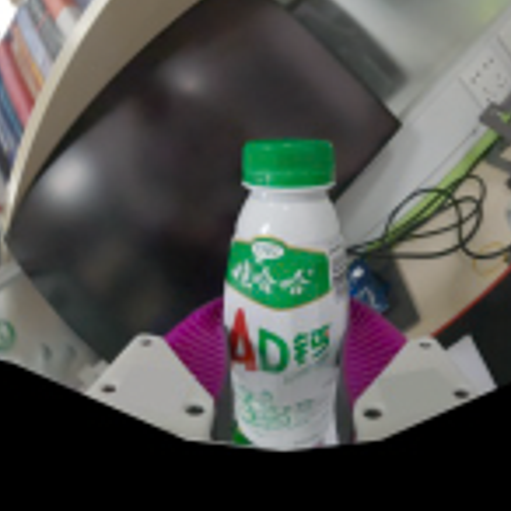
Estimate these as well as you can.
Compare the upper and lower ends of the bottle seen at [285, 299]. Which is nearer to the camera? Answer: Upper
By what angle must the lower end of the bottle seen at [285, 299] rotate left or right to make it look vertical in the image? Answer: 0 degrees
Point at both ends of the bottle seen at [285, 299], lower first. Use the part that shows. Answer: [284, 449] and [286, 140]
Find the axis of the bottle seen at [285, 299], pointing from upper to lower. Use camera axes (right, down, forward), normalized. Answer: (0.01, 0.97, 0.25)
